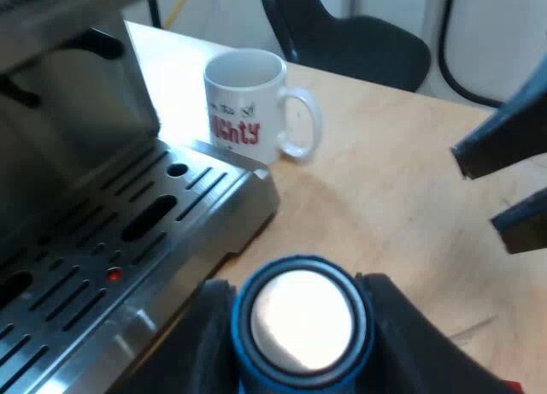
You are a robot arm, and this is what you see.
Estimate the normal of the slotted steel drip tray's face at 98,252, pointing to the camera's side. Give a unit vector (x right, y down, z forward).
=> [-0.03, -0.74, -0.67]
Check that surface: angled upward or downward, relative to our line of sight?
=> Up.
